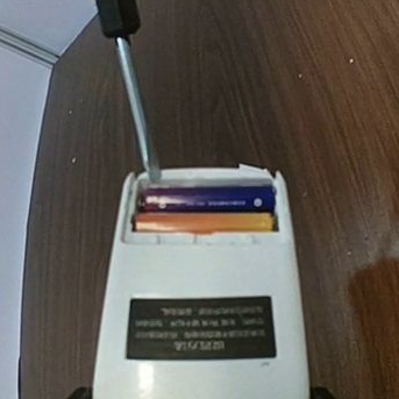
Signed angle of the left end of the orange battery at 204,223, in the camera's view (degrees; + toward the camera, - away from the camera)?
-1

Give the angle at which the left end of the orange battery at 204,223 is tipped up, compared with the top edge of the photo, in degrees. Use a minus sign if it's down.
0

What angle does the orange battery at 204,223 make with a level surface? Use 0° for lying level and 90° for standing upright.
43°

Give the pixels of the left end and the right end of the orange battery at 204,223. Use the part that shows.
135,222 and 272,222

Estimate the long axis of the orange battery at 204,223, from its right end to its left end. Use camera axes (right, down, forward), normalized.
[-1.00, 0.00, 0.02]

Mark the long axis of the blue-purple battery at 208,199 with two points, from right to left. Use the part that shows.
275,198 and 141,200

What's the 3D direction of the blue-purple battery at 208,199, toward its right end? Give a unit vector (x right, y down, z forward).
[1.00, -0.02, -0.04]

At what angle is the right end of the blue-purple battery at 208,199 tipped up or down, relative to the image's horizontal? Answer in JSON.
{"direction": "up", "degrees": 1}

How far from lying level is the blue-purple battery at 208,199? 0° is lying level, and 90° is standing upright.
42°

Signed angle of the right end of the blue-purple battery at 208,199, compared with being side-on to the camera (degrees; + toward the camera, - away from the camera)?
1

